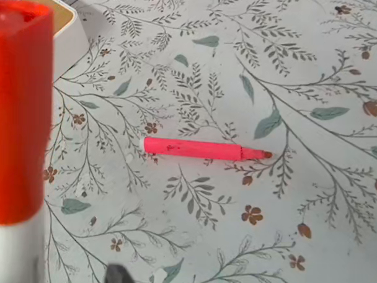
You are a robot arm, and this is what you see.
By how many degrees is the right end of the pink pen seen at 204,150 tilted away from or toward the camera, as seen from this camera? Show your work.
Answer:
Ends: right 272,155; left 142,144
Axis, left to right (right, down, forward): (0.99, 0.04, -0.14)
Result: 6° toward the camera
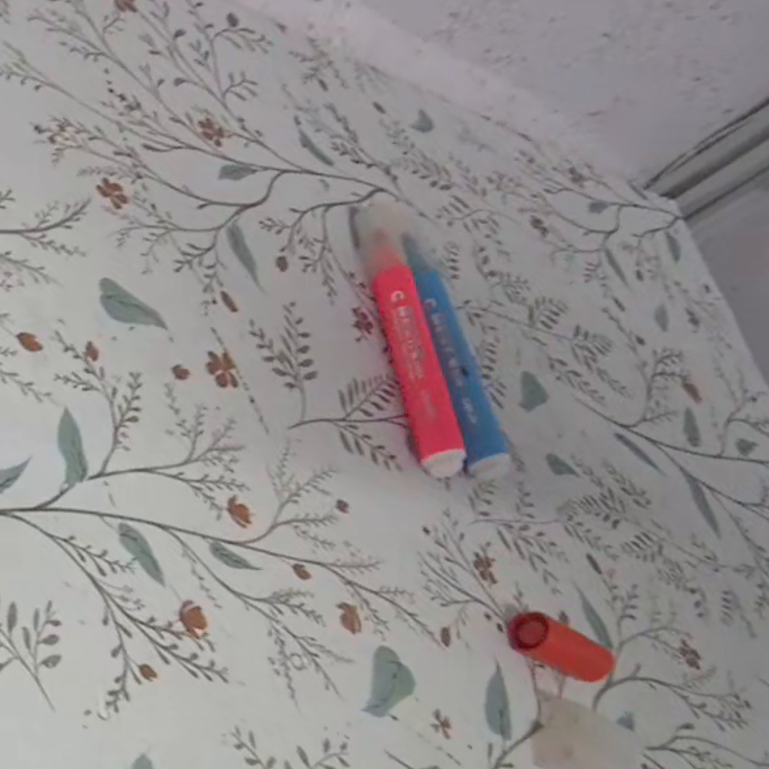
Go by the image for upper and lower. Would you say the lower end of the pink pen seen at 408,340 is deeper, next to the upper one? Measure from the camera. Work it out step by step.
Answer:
Ends: lower 446,477; upper 370,201
Axis, upper to lower (right, down, forward): (0.23, 0.80, -0.55)
Result: nope
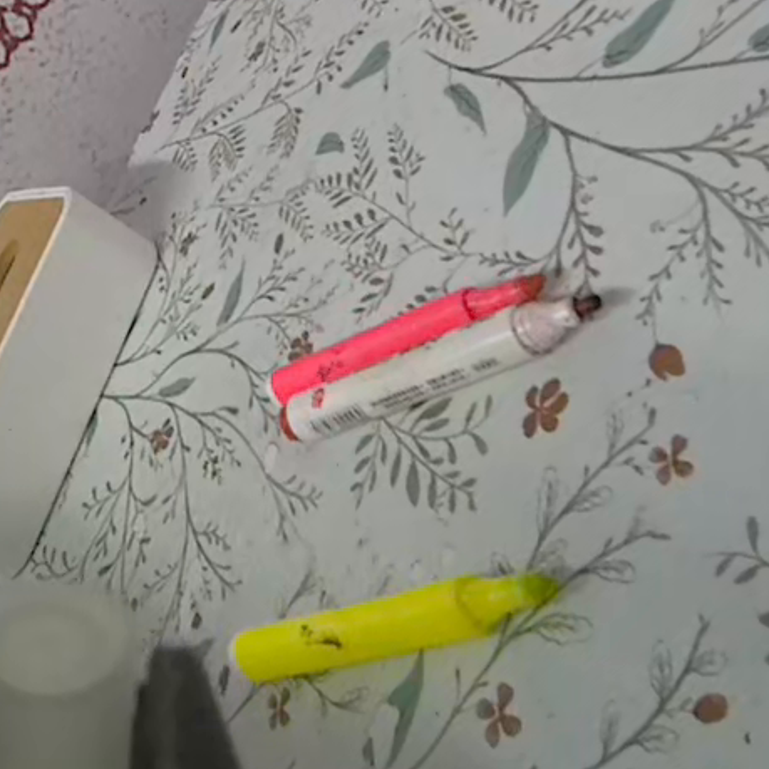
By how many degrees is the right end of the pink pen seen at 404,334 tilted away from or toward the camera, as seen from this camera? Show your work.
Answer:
Ends: right 544,276; left 271,388
Axis, left to right (right, down, forward): (0.73, -0.28, -0.62)
Result: 37° toward the camera
